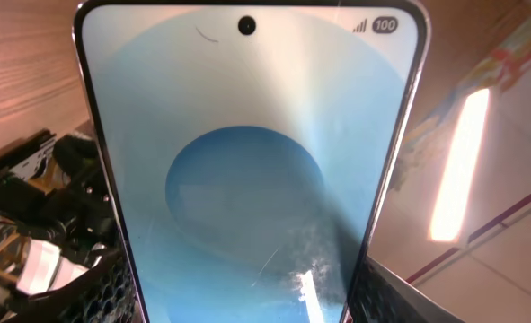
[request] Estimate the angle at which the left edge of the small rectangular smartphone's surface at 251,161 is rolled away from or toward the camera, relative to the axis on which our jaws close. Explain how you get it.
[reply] Normal (right, down, forward): x=0.03, y=0.43, z=-0.90
Line between the fingertips: x=1.00, y=0.01, z=0.07
Result: Away by 2 degrees.
